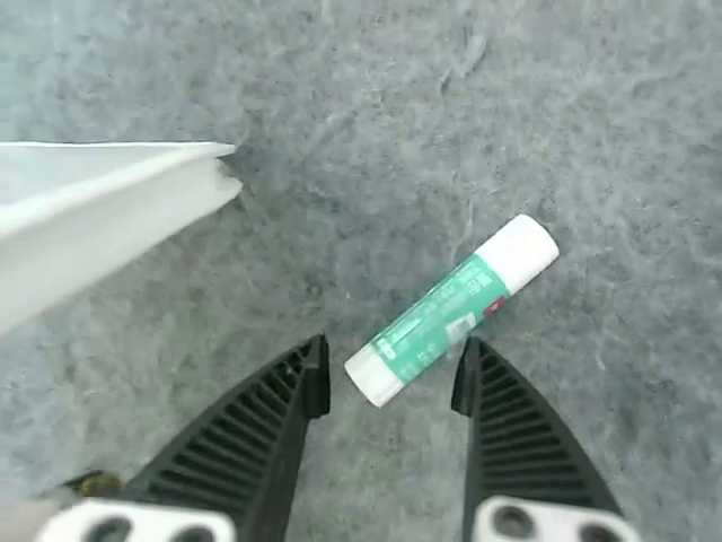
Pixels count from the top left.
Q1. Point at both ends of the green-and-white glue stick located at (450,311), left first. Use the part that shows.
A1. (359,389) and (545,230)

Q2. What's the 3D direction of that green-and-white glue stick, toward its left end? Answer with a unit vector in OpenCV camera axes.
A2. [-0.76, 0.65, -0.03]

